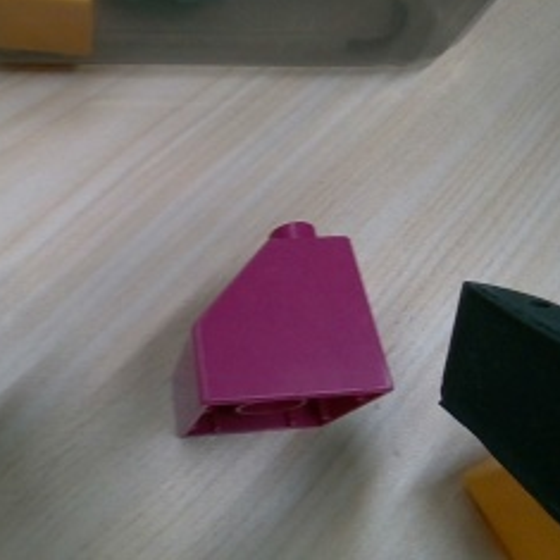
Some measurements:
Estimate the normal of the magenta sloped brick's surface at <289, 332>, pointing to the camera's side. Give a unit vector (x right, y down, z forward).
(0.25, -0.49, -0.84)
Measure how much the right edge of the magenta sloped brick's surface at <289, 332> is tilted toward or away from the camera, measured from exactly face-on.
17° away
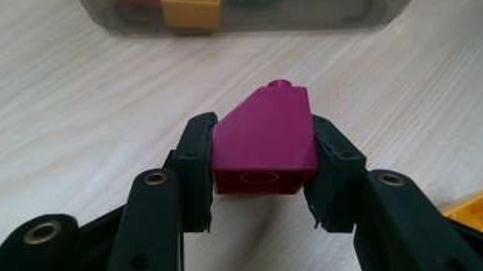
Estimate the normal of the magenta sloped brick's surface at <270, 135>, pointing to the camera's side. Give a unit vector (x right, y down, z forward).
(-0.03, -0.53, -0.85)
